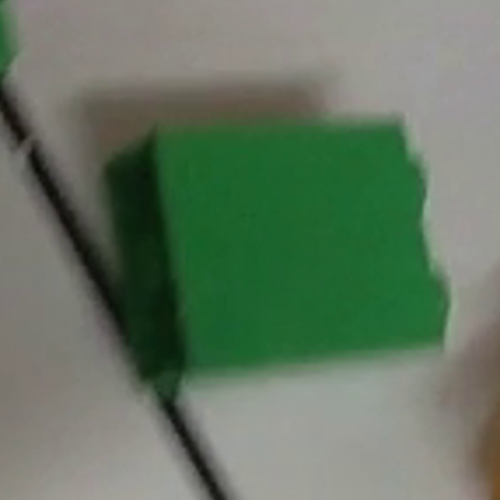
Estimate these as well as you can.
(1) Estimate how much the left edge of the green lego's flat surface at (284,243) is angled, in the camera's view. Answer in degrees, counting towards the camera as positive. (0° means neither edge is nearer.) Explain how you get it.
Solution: Normal (right, down, forward): [0.51, -0.20, -0.84]
Result: 33
